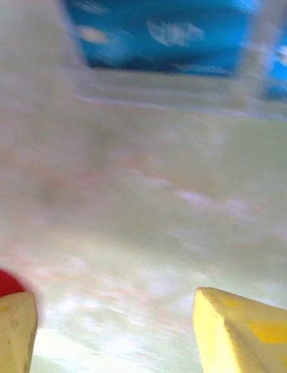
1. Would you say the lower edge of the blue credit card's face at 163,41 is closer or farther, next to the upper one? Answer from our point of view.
Farther
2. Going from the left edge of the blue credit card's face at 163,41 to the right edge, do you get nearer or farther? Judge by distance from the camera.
Nearer
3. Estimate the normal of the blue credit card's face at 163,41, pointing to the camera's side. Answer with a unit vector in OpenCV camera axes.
x=-0.18, y=0.95, z=-0.27
